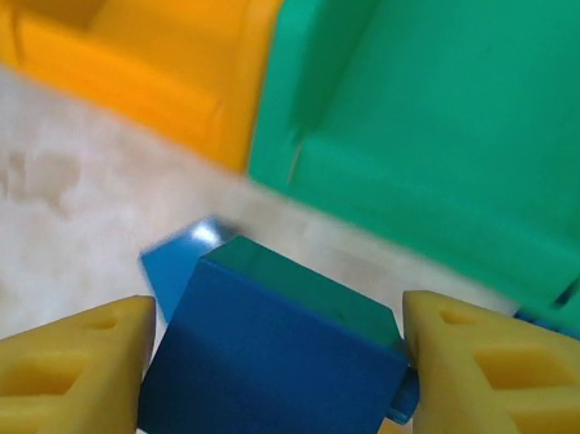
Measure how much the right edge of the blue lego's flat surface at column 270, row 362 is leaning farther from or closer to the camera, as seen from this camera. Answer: 7° closer
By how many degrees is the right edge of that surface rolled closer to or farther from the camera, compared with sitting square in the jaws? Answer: 7° closer
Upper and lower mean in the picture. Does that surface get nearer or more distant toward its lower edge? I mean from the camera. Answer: more distant
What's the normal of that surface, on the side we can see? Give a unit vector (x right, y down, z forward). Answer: x=-0.08, y=0.13, z=-0.99
